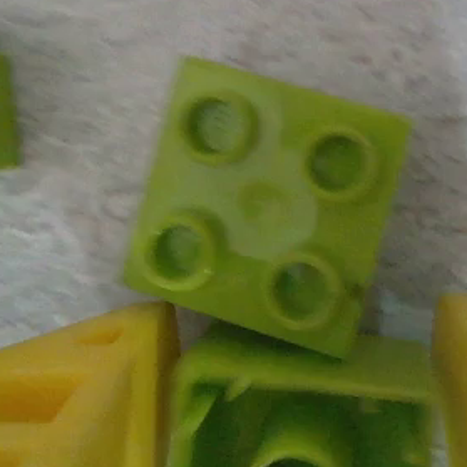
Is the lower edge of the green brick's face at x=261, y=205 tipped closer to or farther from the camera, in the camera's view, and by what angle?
5 deg farther
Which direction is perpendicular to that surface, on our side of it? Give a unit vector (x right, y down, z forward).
[-0.17, 0.13, -0.98]
